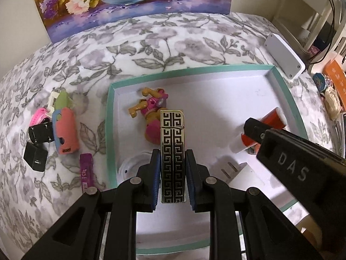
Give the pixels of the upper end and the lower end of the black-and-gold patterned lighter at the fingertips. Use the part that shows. column 171, row 109 and column 174, row 203
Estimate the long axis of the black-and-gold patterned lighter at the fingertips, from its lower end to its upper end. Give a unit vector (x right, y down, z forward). x=-0.03, y=-0.99, z=0.15
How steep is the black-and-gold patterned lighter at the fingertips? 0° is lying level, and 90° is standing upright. 9 degrees.
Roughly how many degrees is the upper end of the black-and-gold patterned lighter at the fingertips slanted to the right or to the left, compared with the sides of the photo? Left by 2 degrees.
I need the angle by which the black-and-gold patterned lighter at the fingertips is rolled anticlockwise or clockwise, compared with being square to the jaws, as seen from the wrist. Anticlockwise by 2 degrees.
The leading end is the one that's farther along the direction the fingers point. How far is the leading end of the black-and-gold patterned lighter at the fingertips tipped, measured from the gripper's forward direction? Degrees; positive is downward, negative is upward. -60
